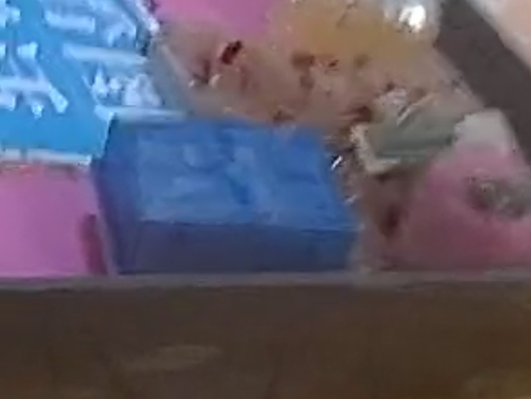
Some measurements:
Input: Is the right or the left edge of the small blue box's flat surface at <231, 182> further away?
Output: the right edge
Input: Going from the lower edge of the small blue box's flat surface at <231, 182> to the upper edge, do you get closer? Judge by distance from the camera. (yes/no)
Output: no
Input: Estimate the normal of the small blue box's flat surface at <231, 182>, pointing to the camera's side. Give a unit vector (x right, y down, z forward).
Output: (0.28, -0.72, -0.63)
